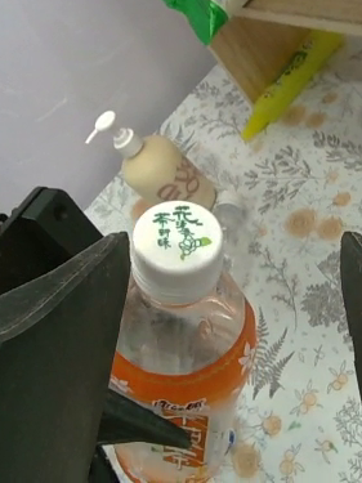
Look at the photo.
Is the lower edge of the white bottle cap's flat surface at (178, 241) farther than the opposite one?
No.
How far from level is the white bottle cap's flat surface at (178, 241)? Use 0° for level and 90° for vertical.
33°.
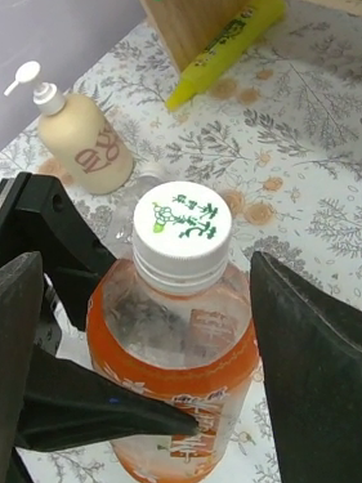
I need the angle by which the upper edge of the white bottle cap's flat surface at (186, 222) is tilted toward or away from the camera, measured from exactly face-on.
35° away.
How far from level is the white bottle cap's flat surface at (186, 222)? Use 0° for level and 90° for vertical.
18°.
